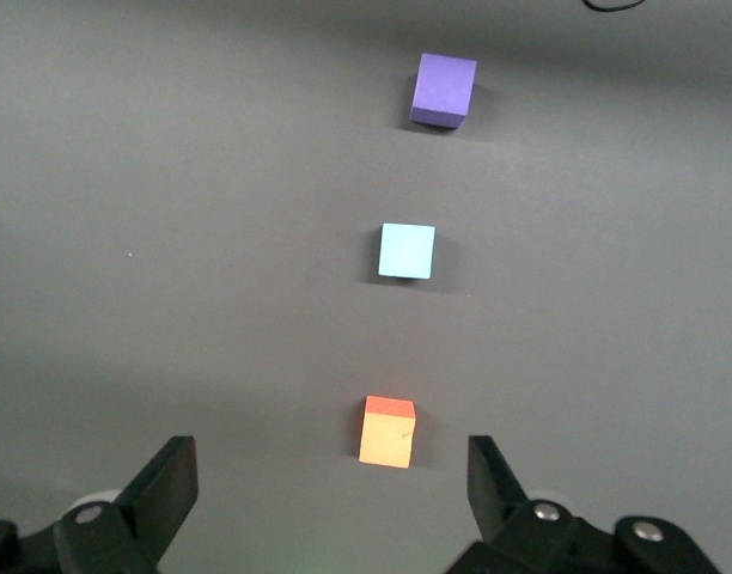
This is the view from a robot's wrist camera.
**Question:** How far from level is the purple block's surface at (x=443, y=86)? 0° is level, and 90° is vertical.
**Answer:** 2°

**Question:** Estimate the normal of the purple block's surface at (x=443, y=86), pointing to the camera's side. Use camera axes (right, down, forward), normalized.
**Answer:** [-0.06, 0.08, -0.99]

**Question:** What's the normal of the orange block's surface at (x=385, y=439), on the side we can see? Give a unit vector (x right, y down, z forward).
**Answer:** [-0.04, 0.06, -1.00]

